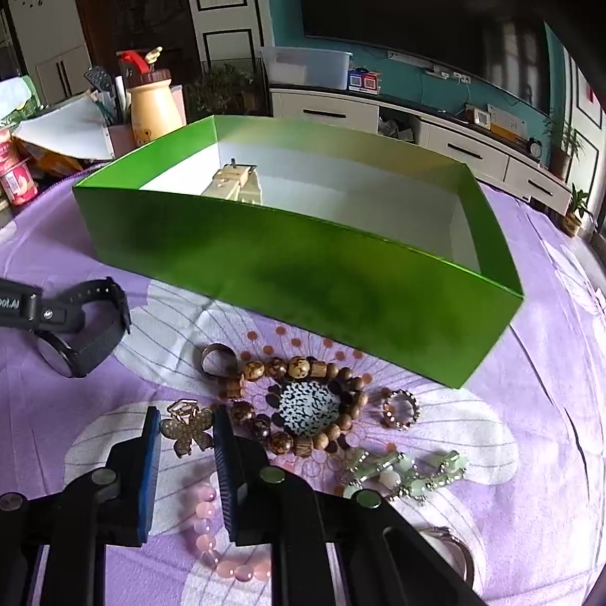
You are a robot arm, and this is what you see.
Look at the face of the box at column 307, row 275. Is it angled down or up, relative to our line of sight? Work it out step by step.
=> Normal (right, down, forward): x=-0.33, y=0.64, z=-0.69
Result: down
